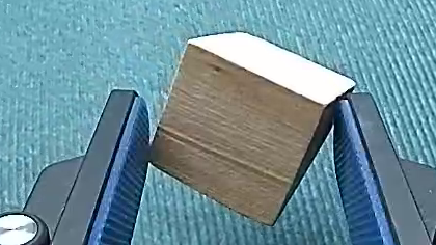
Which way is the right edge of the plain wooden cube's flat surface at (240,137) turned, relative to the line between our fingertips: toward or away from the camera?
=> Toward the camera.
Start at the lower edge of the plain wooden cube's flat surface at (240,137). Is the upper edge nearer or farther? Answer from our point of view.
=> Nearer.
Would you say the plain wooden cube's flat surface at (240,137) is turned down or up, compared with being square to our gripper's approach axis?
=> Up.
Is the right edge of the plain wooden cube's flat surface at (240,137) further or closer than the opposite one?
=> Closer.
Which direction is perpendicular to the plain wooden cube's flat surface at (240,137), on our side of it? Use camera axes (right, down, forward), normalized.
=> [-0.41, 0.25, -0.88]
